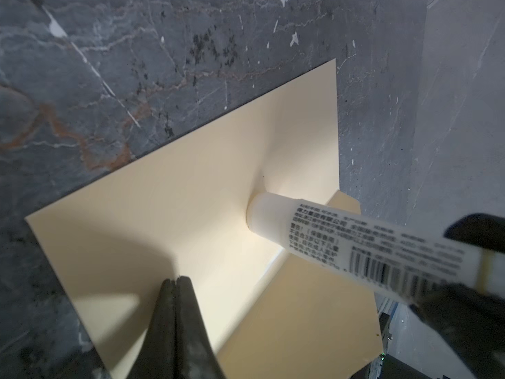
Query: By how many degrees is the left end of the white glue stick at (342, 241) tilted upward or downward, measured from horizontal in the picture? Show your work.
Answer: Ends: left (248, 208); right (504, 298)
Result: Up by 19°.
